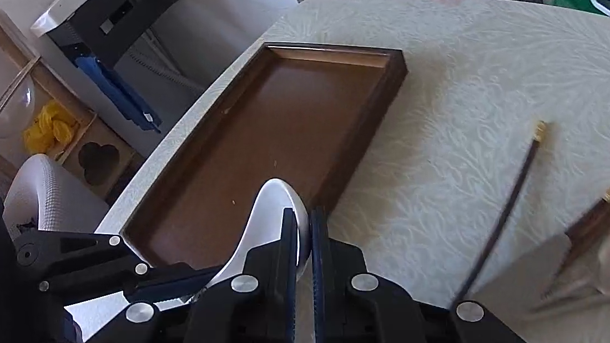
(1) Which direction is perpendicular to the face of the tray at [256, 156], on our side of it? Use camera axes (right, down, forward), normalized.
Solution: [-0.39, -0.50, -0.77]
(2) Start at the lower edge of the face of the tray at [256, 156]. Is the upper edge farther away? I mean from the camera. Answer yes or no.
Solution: yes
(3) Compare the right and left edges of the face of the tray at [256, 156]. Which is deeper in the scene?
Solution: left
